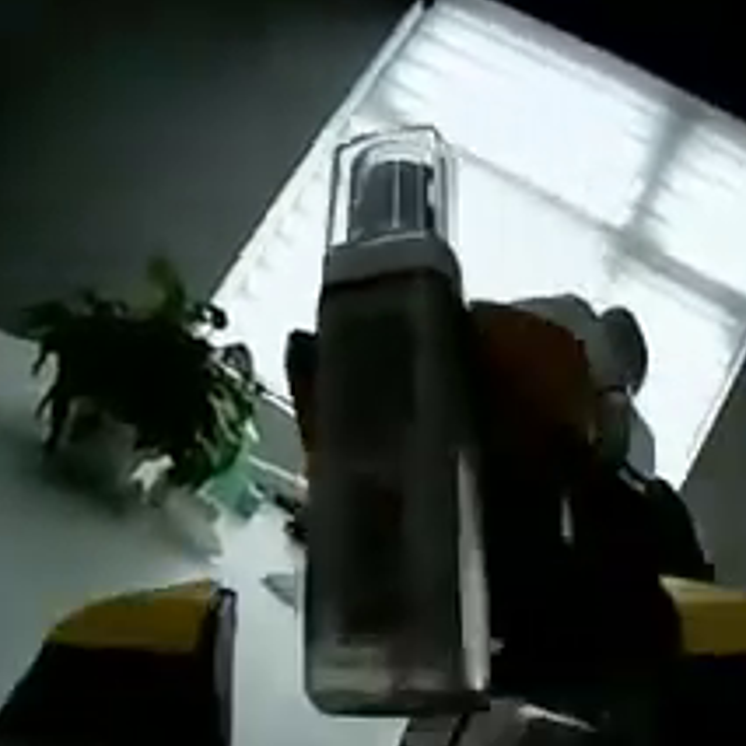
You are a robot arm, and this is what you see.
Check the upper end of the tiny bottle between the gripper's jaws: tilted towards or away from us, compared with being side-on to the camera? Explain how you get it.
Ends: upper (400, 130); lower (393, 714)
Axis, lower to upper (right, down, forward): (0.03, -0.92, 0.40)
Result: away
